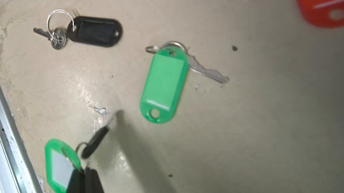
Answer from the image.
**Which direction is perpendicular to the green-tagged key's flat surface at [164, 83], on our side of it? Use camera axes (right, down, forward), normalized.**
(0.00, 0.00, -1.00)

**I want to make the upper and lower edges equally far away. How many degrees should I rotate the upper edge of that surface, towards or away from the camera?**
turn it 3° towards the camera

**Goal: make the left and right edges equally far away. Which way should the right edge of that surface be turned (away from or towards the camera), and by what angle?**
turn it 2° away from the camera

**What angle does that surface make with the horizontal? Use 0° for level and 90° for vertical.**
2°

